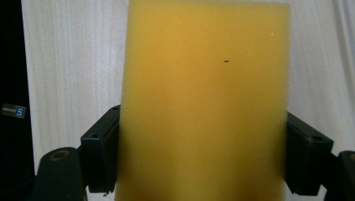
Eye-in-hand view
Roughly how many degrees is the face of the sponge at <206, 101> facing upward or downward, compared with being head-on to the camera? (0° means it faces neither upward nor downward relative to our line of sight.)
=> up by 1°
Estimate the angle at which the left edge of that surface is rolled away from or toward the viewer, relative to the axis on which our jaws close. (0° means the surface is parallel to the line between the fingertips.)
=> 0°
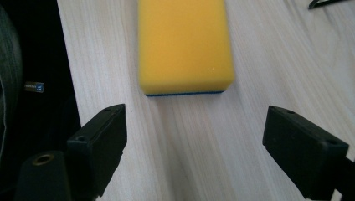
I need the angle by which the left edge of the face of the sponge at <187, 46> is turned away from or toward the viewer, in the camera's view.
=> toward by 5°
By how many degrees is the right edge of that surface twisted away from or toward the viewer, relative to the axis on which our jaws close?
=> away by 1°
